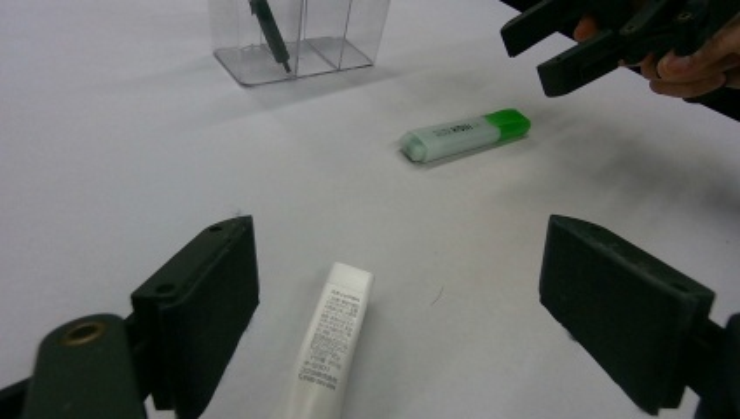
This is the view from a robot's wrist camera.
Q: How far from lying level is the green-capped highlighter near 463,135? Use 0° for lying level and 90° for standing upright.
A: 1°
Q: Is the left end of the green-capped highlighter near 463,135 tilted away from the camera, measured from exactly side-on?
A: no
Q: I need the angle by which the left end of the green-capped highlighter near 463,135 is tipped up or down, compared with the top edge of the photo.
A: down by 13°
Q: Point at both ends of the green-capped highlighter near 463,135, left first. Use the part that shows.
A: 402,150 and 529,120
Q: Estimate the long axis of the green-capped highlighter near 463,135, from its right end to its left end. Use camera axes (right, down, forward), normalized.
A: (-0.82, 0.26, -0.51)
